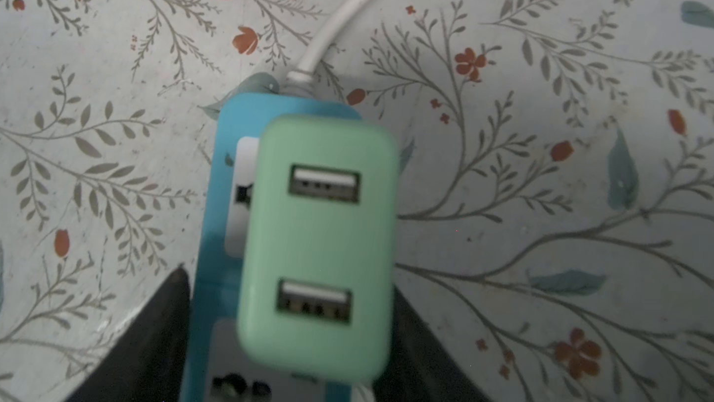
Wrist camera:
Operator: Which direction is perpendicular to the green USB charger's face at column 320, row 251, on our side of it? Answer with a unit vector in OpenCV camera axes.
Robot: (0.19, 0.08, -0.98)
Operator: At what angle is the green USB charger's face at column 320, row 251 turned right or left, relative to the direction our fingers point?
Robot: Left by 3°
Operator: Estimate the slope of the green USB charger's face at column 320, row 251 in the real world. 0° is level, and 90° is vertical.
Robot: 1°
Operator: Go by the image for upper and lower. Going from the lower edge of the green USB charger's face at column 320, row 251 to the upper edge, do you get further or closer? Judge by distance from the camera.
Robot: Closer
